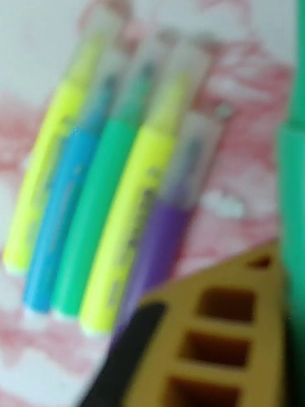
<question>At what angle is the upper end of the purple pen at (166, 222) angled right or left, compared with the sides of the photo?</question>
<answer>Right by 22°</answer>
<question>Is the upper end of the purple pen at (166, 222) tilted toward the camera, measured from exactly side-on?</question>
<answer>Yes</answer>
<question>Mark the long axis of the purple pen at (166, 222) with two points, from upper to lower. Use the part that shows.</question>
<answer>(218, 100) and (121, 340)</answer>
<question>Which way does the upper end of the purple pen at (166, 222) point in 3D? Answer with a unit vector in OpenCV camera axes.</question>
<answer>[0.40, -0.90, -0.18]</answer>
